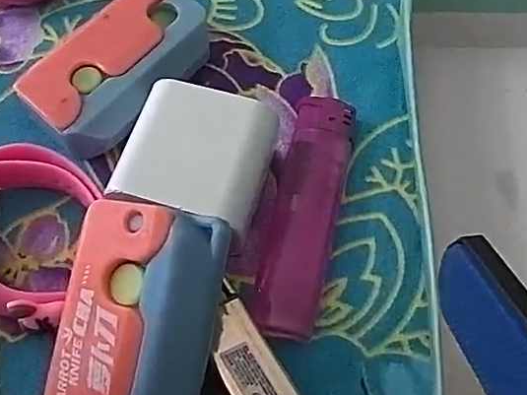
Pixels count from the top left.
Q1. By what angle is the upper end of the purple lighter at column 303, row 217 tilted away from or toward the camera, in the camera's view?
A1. 24° away from the camera

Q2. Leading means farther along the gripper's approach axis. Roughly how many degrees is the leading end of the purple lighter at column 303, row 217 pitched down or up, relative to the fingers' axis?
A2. 41° up

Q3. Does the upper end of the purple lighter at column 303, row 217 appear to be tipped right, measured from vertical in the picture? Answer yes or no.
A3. yes

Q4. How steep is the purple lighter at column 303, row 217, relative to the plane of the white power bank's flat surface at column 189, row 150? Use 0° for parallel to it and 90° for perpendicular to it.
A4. 0°

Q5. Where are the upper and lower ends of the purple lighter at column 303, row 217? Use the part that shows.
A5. column 328, row 96 and column 275, row 337

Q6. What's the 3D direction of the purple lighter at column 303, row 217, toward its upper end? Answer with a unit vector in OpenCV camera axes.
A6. (0.22, -0.89, 0.40)

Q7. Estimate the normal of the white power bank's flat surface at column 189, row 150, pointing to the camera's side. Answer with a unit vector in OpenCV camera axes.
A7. (0.00, -0.42, -0.91)

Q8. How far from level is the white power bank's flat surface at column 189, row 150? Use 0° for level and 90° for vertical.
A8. 2°

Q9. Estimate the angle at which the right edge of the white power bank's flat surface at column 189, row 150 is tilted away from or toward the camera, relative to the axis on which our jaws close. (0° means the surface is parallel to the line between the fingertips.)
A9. 6° toward the camera

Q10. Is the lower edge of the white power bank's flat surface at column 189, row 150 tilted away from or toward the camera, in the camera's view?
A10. toward the camera

